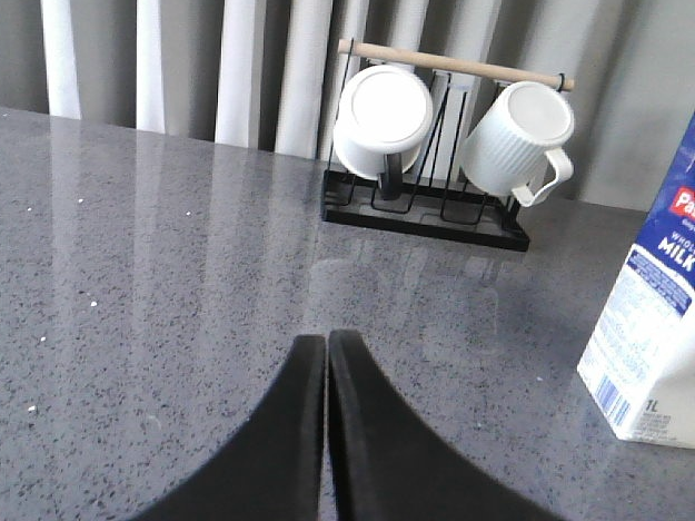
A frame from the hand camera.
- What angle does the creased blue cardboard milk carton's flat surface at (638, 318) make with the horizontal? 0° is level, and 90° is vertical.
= 89 degrees
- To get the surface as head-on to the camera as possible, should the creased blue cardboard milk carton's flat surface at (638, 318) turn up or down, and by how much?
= turn it 6 degrees down
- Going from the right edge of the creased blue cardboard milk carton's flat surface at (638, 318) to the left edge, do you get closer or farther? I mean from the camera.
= farther
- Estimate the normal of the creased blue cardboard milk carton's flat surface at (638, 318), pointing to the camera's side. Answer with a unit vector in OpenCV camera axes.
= [-0.99, -0.11, -0.13]
